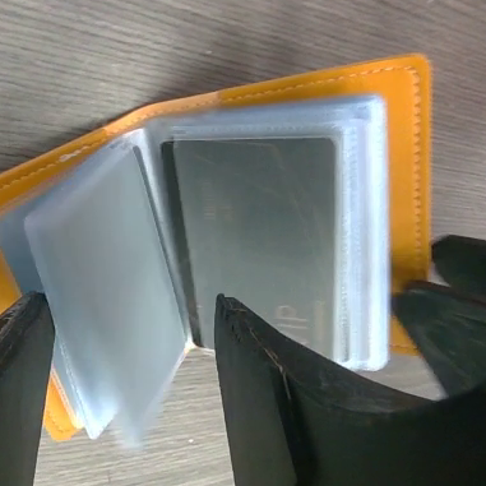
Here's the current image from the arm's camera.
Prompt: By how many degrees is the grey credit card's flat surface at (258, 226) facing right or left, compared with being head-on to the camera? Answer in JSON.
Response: {"direction": "left", "degrees": 22}

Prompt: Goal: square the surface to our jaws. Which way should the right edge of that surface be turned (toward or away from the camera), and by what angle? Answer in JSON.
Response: {"turn": "away", "degrees": 31}

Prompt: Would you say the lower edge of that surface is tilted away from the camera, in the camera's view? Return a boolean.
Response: True

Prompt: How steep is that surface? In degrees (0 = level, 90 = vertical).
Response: 57 deg

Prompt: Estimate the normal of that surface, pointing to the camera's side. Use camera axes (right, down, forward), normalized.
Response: x=-0.36, y=0.46, z=-0.81

